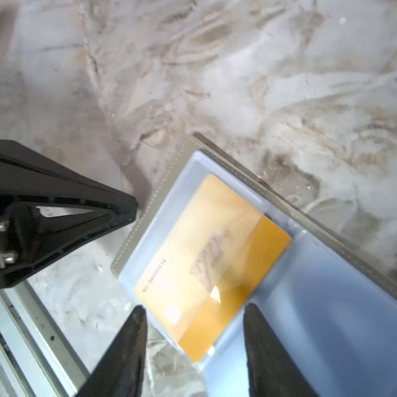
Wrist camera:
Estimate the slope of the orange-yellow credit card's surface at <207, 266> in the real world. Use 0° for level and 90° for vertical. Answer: 2°
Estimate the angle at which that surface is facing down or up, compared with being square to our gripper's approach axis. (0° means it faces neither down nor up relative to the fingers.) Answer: up by 32°
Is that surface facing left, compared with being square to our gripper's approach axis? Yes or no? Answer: yes
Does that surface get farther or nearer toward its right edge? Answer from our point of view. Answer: nearer
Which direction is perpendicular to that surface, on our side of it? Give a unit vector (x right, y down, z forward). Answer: x=-0.35, y=-0.03, z=-0.94
